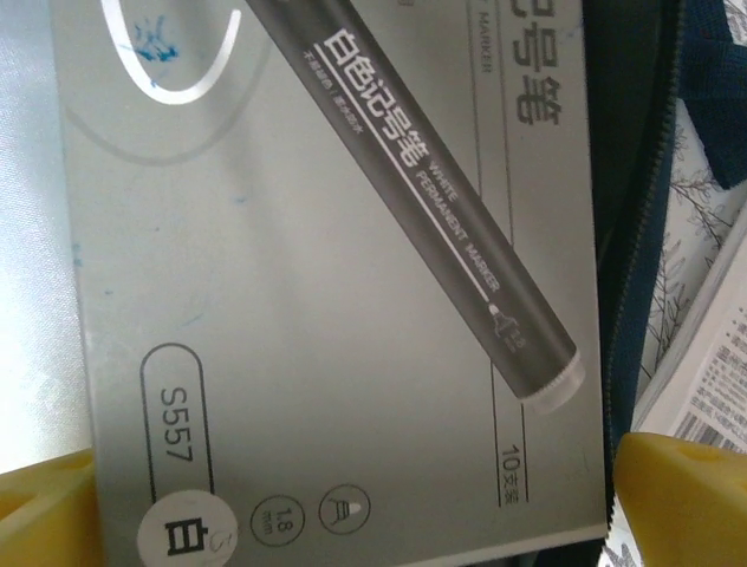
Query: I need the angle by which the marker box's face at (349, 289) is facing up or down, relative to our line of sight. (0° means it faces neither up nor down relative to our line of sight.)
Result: 4° down.
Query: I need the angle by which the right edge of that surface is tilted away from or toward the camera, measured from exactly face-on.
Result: 8° away.
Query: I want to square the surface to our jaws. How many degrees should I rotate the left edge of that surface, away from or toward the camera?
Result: Turn it 12° away from the camera.
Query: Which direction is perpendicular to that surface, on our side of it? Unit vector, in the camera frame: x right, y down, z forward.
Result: [0.19, 0.06, -0.98]
